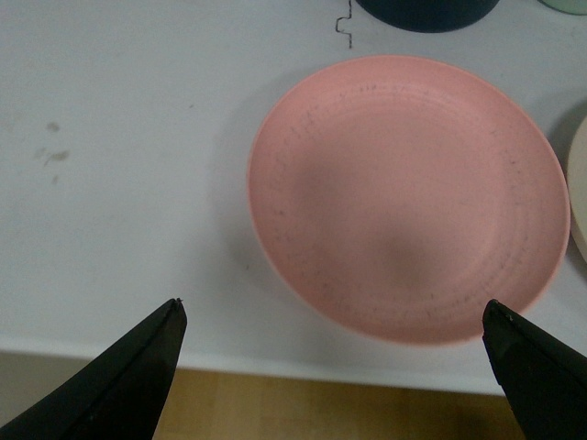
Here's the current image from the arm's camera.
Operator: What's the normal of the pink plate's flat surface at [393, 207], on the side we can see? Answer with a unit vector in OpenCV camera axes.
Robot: (0.03, -0.35, -0.94)
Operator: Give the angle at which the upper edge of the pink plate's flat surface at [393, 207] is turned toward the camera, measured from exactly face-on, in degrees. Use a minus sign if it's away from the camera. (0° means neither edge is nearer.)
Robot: -23
